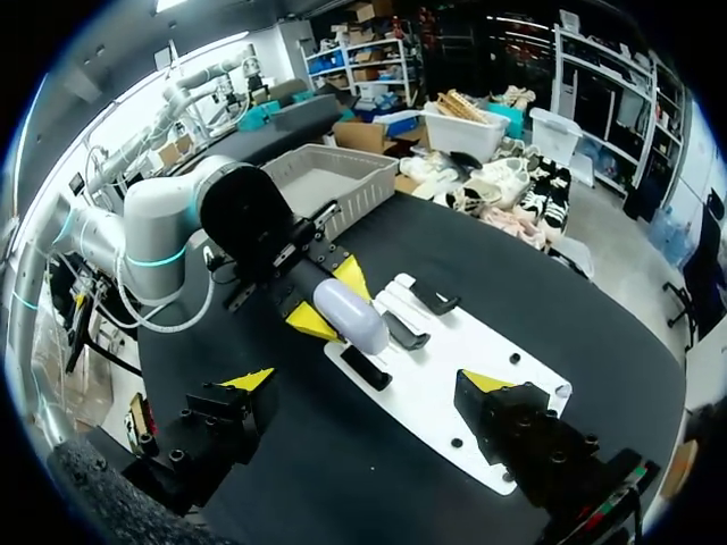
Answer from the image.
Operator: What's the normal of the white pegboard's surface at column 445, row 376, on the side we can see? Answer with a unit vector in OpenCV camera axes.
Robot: (-0.18, -0.62, -0.76)
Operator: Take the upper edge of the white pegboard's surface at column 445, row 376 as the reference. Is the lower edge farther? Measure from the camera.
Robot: No.
